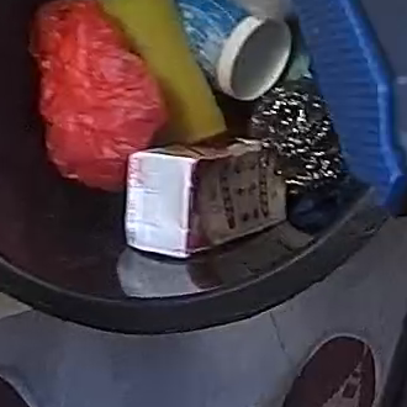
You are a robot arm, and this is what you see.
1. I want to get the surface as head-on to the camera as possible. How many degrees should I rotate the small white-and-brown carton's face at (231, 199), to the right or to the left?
Turn it 57 deg left
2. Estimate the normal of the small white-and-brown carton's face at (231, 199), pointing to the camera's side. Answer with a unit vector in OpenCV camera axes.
x=0.82, y=0.06, z=-0.57
